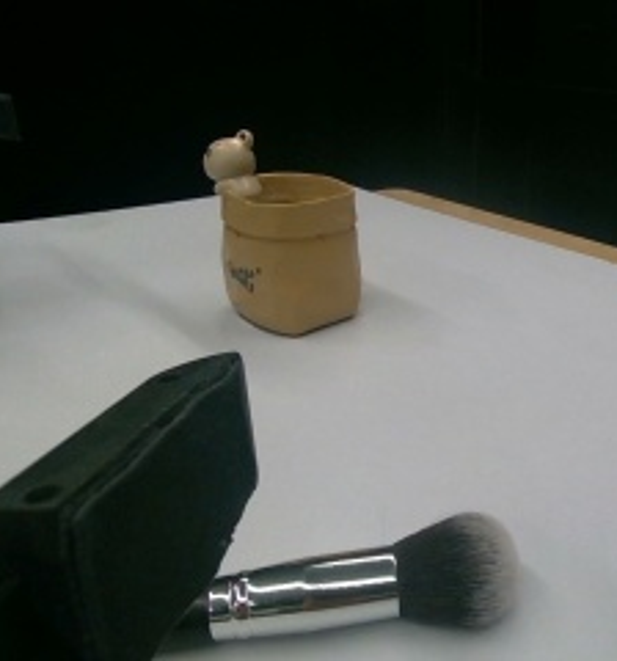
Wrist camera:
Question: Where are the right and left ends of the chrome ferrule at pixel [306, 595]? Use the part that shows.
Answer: [396, 580] and [207, 611]

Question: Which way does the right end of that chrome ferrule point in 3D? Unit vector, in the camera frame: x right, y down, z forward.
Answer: [0.99, -0.09, -0.10]

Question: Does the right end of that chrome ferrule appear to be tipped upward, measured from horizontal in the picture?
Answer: yes

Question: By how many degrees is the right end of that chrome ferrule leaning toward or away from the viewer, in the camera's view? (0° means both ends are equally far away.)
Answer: 8° toward the viewer

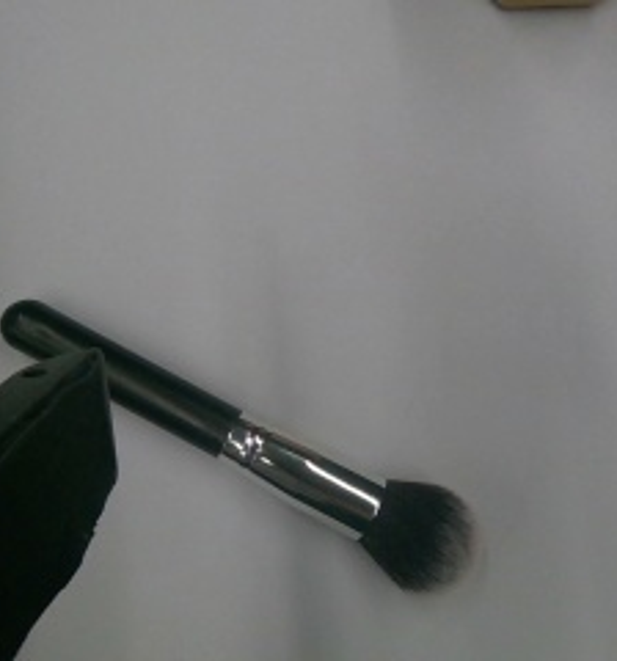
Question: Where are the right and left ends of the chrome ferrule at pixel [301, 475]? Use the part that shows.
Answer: [374, 519] and [229, 431]

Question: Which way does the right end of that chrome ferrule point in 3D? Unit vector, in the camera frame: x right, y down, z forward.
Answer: [0.86, 0.50, -0.11]

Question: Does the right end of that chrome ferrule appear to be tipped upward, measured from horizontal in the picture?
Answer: no

